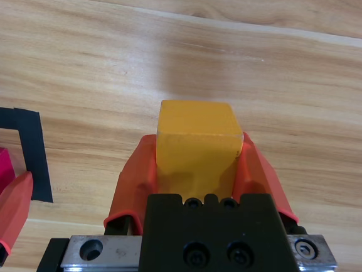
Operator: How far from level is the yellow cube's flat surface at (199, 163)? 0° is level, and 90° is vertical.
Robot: 3°.
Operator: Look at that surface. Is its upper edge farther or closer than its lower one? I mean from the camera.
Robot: Closer.
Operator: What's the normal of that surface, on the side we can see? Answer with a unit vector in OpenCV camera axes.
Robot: (0.02, 0.49, -0.87)
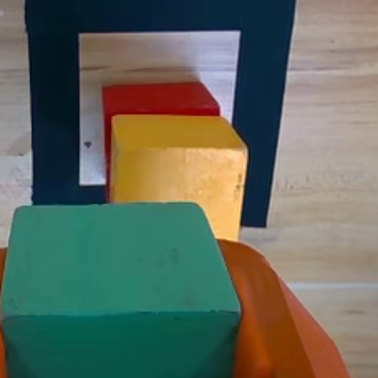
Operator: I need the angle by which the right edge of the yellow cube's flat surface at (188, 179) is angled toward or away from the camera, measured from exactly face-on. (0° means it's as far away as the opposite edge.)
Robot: Away from the camera by 6°.
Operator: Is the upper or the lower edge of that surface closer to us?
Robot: The upper edge.
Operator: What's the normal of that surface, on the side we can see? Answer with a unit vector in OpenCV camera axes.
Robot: (0.11, 0.34, -0.93)
